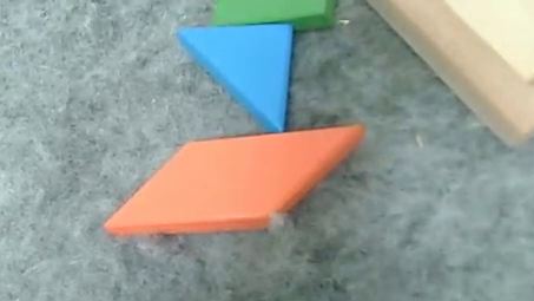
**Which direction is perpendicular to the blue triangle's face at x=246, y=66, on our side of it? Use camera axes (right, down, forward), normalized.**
x=-0.08, y=-0.33, z=-0.94

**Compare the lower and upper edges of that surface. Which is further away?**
The upper edge

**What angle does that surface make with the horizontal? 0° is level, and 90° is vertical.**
2°

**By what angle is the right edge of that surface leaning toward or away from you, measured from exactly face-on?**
8° toward me

